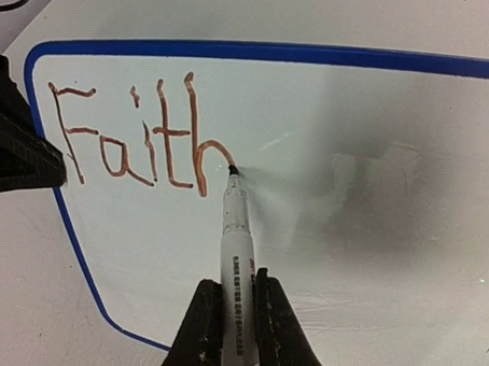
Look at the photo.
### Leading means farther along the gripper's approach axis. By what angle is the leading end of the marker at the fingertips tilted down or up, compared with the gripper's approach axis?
down by 7°

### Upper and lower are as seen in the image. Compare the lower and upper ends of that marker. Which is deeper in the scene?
the upper end

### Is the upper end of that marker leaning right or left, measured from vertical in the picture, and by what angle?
left by 2°

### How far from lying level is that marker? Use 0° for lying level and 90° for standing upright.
33°

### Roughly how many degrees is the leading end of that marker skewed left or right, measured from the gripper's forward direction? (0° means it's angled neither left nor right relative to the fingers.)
left by 1°

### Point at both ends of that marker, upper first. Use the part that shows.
(234, 166) and (241, 365)

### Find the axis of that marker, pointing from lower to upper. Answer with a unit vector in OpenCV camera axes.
(-0.04, -0.52, 0.85)

